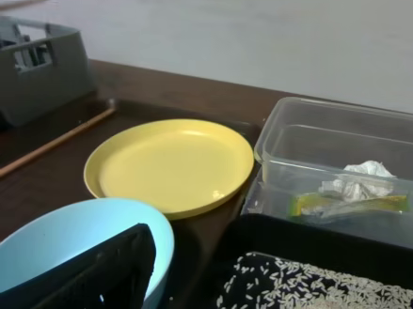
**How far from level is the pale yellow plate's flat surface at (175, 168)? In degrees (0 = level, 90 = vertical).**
1°.

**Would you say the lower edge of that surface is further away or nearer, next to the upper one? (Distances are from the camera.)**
Nearer.

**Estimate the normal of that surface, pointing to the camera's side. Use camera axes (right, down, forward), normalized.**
(-0.05, -0.81, -0.58)

